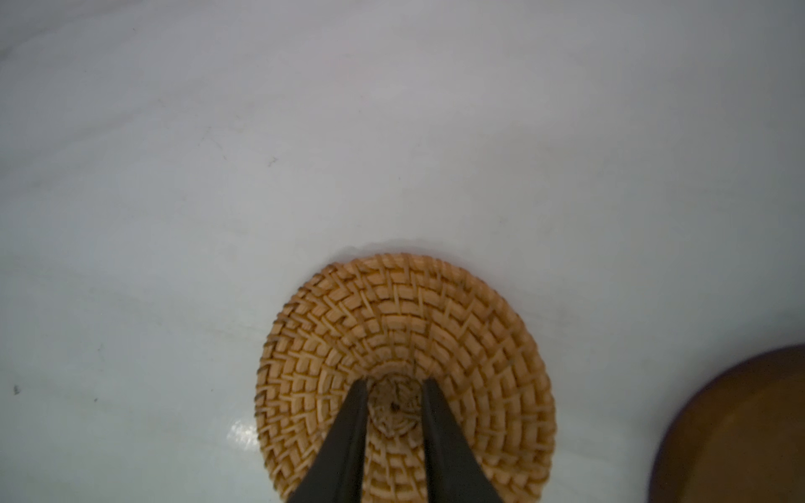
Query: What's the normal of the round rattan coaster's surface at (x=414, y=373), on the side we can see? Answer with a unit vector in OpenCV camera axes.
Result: x=-0.10, y=0.03, z=-0.99
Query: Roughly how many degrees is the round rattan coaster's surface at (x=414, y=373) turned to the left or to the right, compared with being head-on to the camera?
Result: to the left by 4 deg
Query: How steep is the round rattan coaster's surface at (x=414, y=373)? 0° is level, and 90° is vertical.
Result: 0 deg
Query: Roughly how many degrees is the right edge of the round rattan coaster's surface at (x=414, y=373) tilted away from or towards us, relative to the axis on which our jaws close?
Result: towards us by 7 deg
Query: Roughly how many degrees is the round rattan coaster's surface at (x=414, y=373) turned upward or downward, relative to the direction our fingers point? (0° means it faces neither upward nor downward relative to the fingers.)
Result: upward by 27 deg
